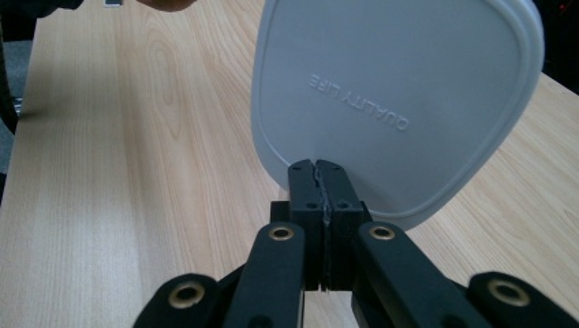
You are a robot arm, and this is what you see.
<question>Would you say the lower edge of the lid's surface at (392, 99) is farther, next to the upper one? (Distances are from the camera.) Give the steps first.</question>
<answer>Normal (right, down, forward): [-0.51, 0.37, -0.78]
Result: Yes</answer>
